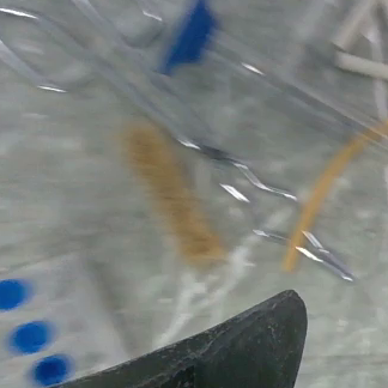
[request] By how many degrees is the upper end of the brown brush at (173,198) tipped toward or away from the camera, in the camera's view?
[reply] away from the camera by 2 degrees
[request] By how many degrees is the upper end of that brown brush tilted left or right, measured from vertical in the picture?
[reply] left by 27 degrees
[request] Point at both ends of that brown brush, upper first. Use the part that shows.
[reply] (135,124) and (208,266)
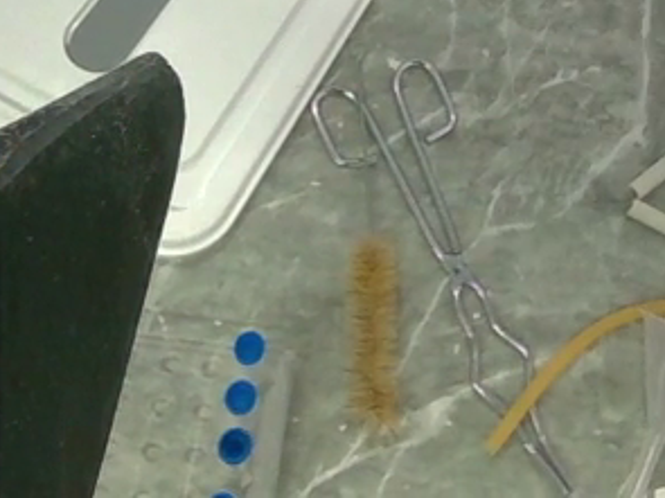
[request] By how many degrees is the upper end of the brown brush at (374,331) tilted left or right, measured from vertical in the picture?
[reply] 0 degrees
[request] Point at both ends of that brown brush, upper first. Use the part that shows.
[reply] (374,237) and (374,432)
